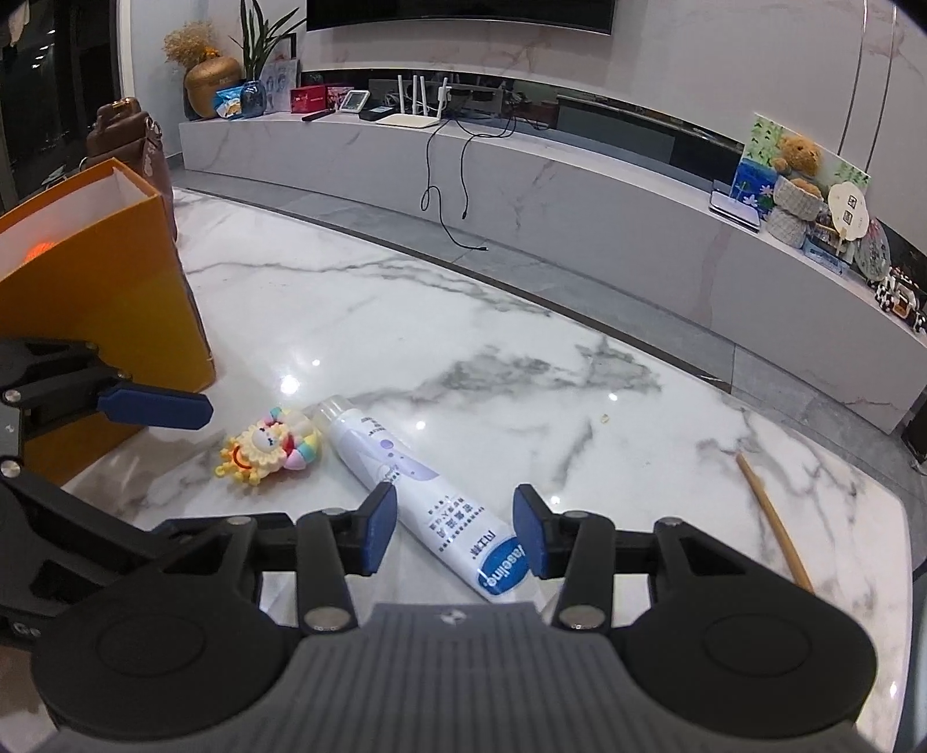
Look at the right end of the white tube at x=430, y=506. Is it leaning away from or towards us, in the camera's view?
Towards.
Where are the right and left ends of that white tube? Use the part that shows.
x=543, y=606 and x=322, y=398
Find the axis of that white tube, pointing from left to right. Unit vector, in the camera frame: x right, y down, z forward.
(0.73, 0.58, -0.37)
